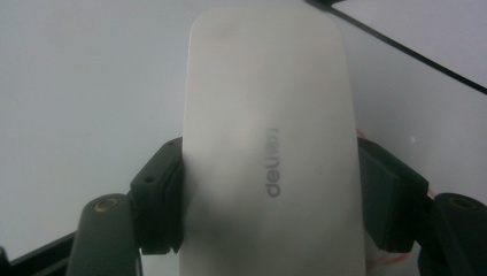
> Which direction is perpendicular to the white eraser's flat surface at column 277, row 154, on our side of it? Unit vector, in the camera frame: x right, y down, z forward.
x=0.01, y=-0.19, z=-0.98
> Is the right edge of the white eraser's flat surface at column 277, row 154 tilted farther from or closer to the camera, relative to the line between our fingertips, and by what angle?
1° farther from the camera
